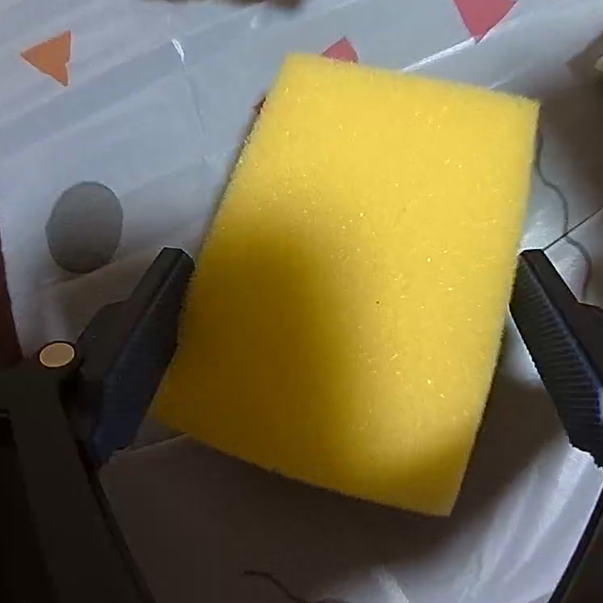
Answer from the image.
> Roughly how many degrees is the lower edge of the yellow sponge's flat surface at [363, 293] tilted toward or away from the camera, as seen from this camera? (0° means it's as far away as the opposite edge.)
10 degrees toward
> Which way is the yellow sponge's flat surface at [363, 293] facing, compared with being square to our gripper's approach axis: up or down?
up
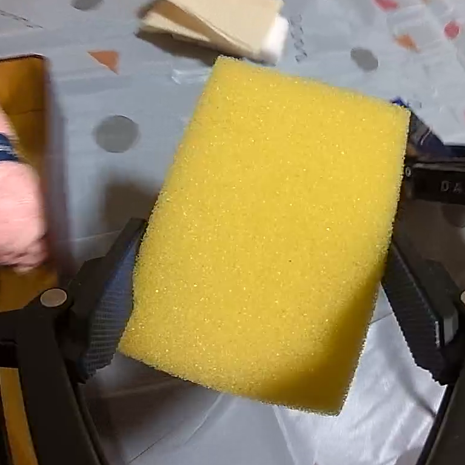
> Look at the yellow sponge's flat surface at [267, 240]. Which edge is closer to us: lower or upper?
lower
